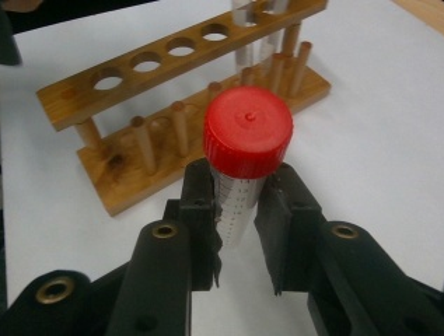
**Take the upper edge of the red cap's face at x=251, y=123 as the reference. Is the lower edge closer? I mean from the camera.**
Yes.

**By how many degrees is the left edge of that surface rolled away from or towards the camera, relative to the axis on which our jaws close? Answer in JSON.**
{"direction": "towards", "degrees": 1}

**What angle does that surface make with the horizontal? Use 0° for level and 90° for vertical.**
14°.

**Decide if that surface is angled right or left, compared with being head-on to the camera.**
Right.

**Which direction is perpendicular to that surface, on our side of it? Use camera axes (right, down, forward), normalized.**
(0.08, -0.35, -0.93)

